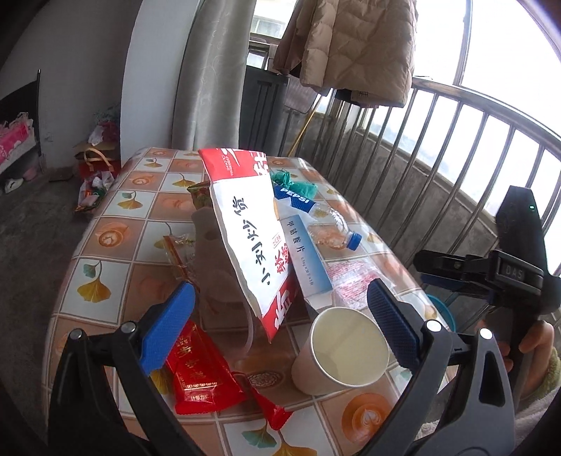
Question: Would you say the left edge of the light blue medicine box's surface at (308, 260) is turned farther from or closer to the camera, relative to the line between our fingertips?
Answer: farther

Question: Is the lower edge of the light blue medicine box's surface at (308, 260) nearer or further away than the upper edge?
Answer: nearer

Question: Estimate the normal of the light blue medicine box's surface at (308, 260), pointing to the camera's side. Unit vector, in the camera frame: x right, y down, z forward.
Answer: (-0.22, -0.74, -0.64)

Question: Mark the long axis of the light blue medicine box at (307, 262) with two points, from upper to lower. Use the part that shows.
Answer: (289, 216) and (324, 309)

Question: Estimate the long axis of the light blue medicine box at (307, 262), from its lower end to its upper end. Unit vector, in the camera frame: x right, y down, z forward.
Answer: (-0.20, -0.61, 0.77)

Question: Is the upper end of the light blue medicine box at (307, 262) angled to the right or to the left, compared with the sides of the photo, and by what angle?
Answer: left by 21 degrees

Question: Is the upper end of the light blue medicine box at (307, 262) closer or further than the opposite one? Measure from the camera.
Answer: further

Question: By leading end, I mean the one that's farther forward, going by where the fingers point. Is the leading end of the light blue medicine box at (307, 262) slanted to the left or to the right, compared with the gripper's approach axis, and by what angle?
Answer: left by 12 degrees

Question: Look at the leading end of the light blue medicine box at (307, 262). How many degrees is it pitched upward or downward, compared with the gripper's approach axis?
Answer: up by 22 degrees

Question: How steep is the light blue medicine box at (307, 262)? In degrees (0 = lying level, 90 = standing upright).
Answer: 1 degree

